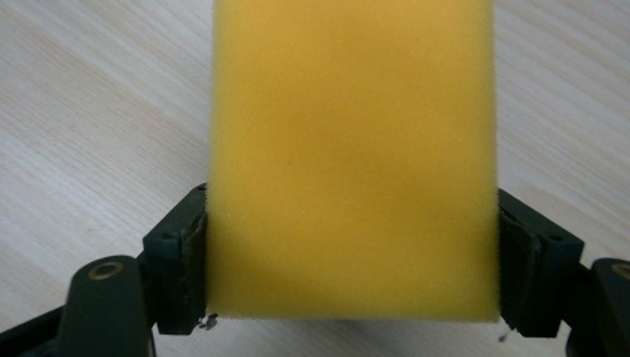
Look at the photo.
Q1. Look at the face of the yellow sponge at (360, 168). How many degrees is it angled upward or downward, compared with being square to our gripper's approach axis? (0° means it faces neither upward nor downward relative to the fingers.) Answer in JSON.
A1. {"direction": "up", "degrees": 20}

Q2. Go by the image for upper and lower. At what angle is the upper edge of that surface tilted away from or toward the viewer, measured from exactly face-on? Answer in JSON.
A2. {"direction": "away", "degrees": 3}

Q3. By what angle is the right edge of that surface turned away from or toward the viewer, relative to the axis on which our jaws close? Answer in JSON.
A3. {"direction": "toward", "degrees": 1}

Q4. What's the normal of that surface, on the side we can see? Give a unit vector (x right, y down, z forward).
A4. [-0.01, -0.03, -1.00]

